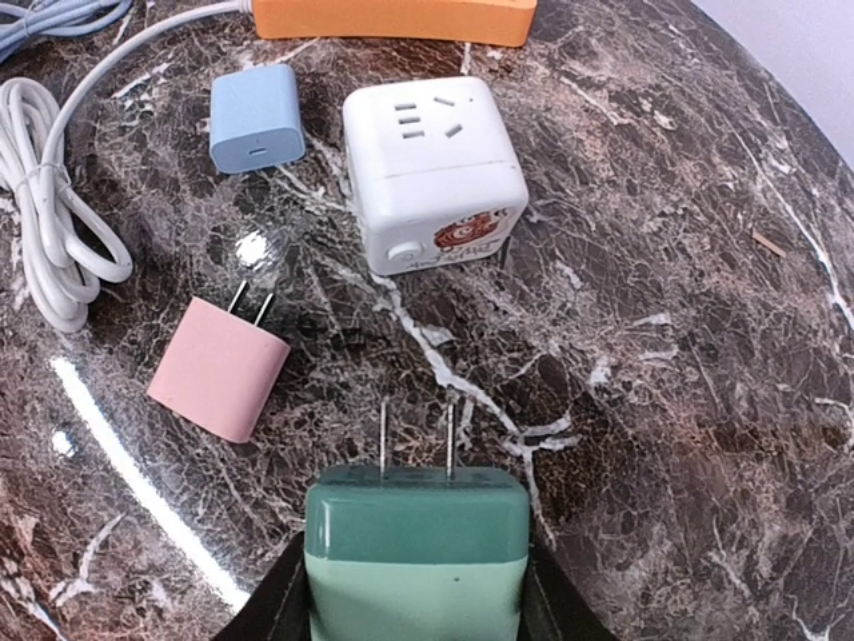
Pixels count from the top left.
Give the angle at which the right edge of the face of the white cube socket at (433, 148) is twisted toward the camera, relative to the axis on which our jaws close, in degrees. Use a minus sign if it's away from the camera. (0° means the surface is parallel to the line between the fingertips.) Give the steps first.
Normal (right, down, forward): x=0.10, y=-0.22, z=-0.97
Line between the fingertips: x=1.00, y=-0.01, z=0.02
Result: -4
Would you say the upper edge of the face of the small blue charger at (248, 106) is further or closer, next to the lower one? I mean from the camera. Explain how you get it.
Normal (right, down, forward): x=0.12, y=-0.25, z=-0.96
Result: further
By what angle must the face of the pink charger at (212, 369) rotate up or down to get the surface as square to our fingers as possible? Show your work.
Normal (right, down, forward): x=0.10, y=-0.25, z=-0.96
Fingers: x=-0.02, y=-0.43, z=0.90
Result: turn it down by 40 degrees
